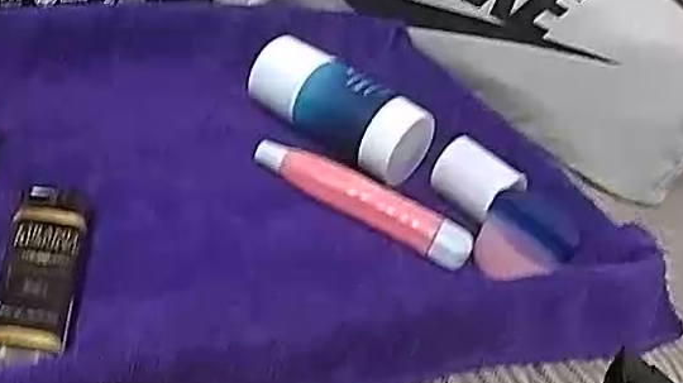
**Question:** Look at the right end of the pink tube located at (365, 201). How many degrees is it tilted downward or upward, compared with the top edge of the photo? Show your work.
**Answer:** Ends: right (471, 257); left (257, 150)
Result: 27 degrees down

